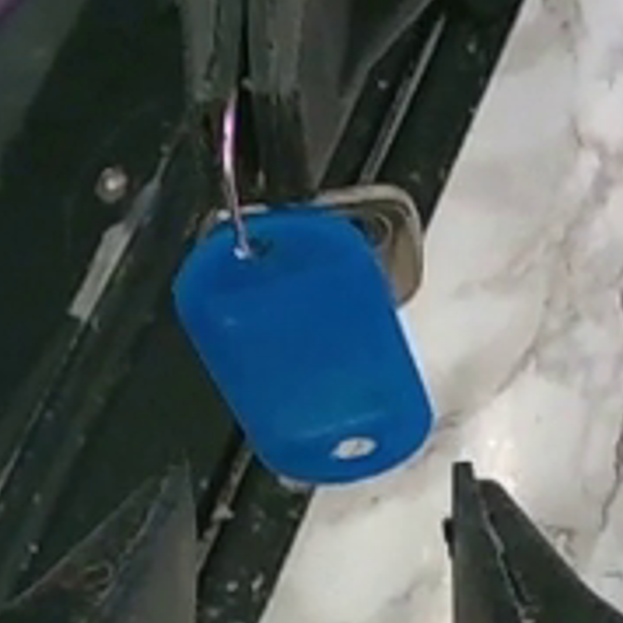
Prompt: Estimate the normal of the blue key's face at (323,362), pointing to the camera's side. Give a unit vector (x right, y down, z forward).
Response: (0.10, 0.59, -0.80)

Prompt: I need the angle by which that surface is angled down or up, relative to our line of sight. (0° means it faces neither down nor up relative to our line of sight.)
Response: 39° down

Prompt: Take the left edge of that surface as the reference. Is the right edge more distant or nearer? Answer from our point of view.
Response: more distant

